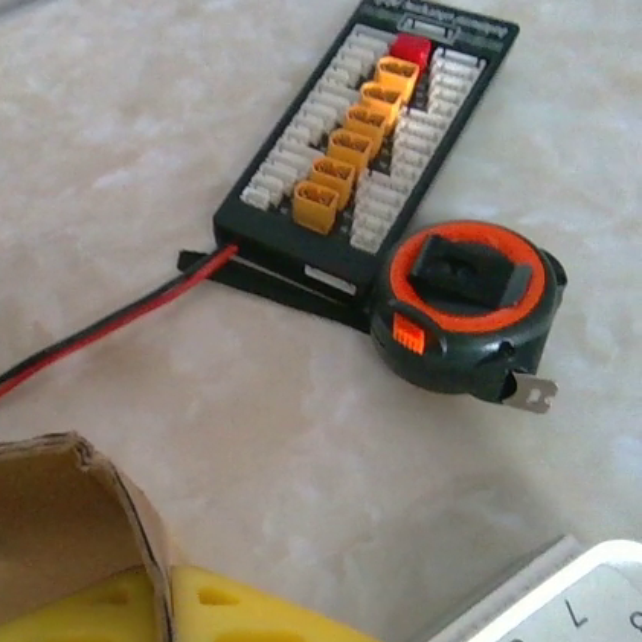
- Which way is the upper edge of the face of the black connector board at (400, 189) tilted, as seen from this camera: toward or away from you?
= away
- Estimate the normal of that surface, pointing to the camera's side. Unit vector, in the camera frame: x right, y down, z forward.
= [0.06, -0.45, -0.89]
